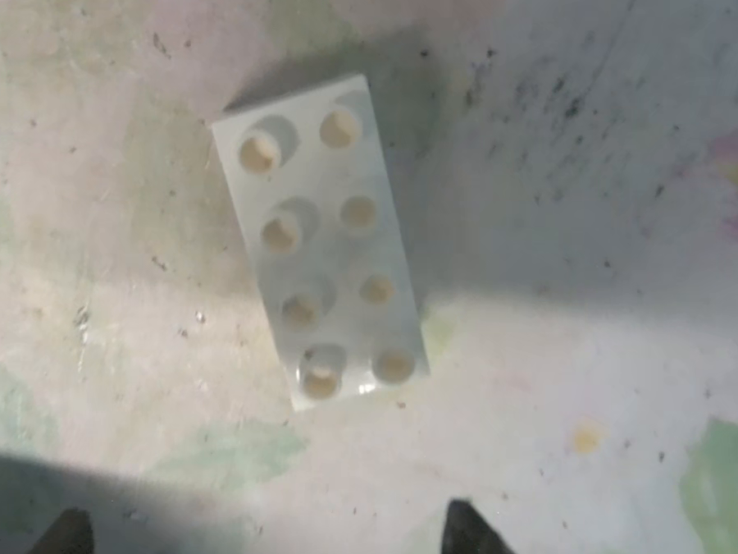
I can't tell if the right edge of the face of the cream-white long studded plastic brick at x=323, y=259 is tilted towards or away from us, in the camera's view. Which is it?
away
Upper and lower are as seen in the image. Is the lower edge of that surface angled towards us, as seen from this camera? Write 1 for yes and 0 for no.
0
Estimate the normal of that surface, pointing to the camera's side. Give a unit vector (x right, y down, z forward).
[0.24, 0.33, -0.91]
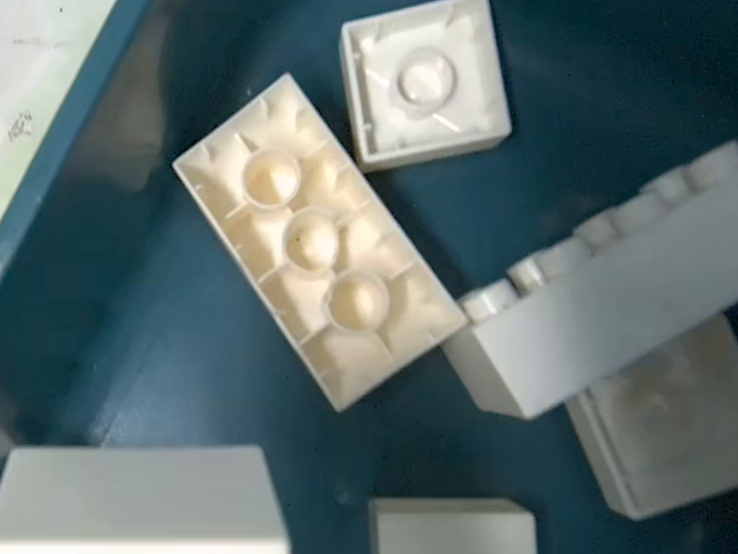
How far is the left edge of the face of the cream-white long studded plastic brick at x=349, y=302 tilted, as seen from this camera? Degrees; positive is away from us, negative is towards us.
-4
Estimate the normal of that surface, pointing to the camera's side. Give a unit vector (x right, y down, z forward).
[0.10, -0.15, -0.98]
